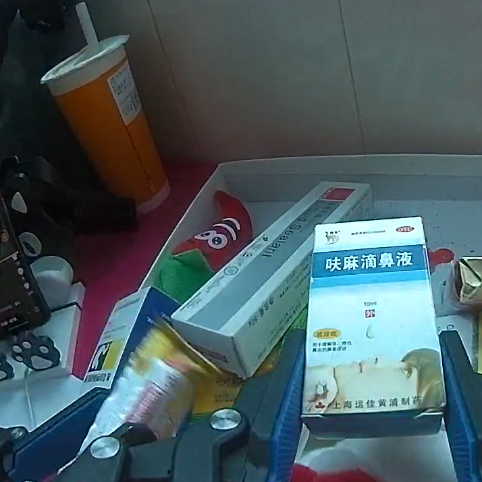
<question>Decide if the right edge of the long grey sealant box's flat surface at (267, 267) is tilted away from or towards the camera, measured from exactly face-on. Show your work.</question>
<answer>Normal (right, down, forward): [-0.24, -0.86, -0.45]
Result: Towards</answer>
